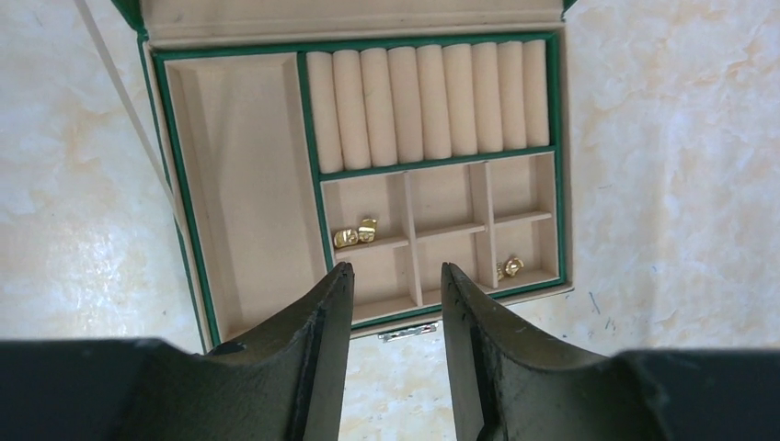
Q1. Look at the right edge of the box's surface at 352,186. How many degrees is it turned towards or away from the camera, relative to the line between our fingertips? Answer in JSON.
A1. {"direction": "away", "degrees": 15}

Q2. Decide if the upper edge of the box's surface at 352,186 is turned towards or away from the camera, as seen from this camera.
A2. Towards.

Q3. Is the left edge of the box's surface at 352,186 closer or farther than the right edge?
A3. Closer.

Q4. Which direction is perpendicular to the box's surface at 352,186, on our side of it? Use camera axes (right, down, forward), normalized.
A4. (0.25, 0.24, -0.94)

